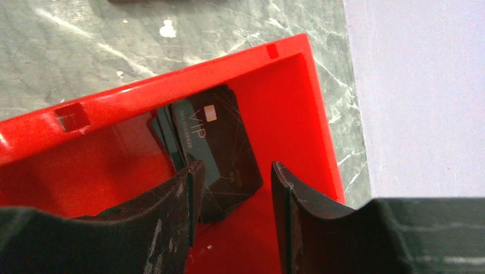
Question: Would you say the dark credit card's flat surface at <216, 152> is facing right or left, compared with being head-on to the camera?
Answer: right

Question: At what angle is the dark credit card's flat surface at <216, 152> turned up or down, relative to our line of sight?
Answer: 5 degrees down

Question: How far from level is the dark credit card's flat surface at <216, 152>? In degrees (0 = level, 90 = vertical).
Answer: 2 degrees

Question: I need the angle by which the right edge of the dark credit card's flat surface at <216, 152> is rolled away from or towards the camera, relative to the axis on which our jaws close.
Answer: 42 degrees away

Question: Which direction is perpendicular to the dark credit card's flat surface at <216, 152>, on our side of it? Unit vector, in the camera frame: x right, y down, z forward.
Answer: (0.65, 0.02, -0.76)

